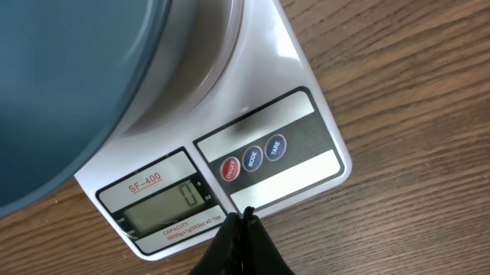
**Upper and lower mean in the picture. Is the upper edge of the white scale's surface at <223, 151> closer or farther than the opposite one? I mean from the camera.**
closer

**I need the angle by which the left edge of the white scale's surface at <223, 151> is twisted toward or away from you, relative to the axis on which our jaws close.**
3° away

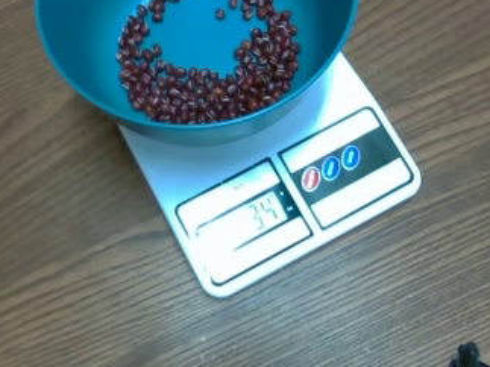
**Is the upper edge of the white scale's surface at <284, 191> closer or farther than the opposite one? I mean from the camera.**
farther

